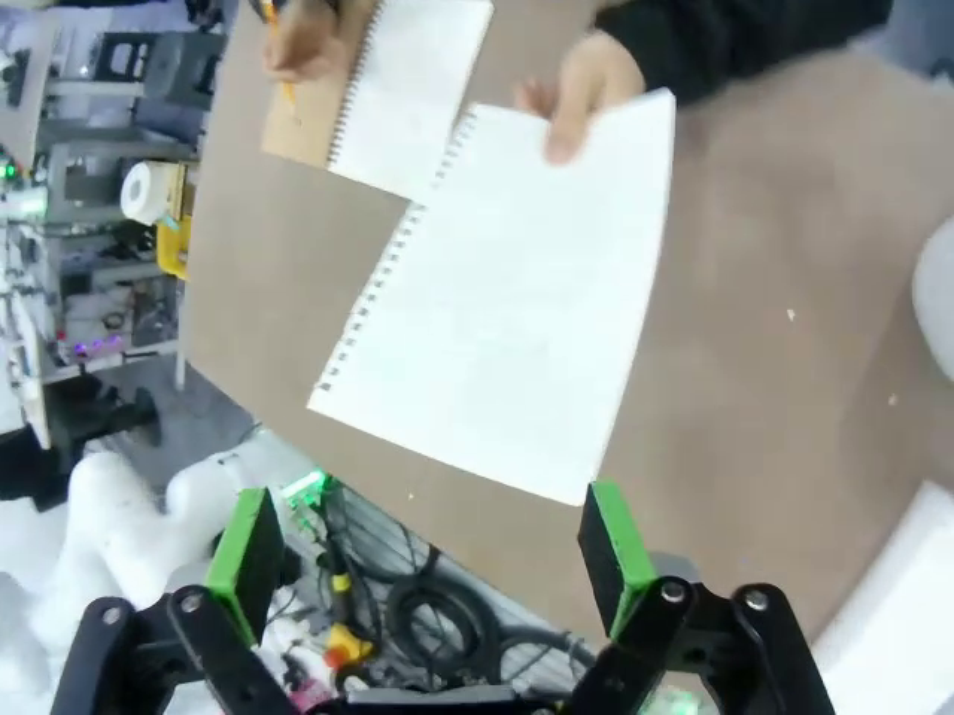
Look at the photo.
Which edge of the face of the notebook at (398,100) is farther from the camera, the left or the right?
Left.

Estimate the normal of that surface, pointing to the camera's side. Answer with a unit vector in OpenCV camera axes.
(-0.50, 0.19, -0.84)

